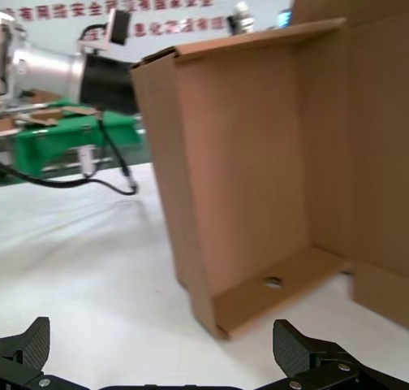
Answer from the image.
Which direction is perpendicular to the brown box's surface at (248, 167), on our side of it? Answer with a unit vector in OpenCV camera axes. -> (0.56, 0.19, -0.81)
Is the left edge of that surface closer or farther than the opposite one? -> closer
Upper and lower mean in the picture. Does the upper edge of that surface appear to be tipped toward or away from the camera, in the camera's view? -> toward the camera
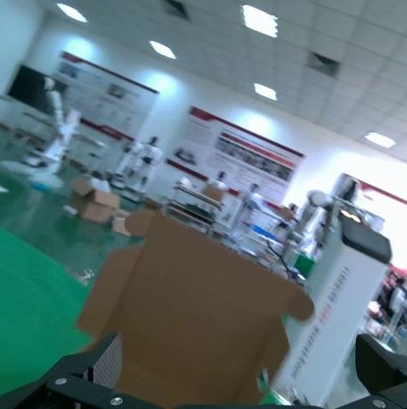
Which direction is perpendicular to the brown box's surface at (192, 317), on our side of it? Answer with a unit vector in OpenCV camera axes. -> (-0.18, -0.01, -0.98)
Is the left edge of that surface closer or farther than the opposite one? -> farther
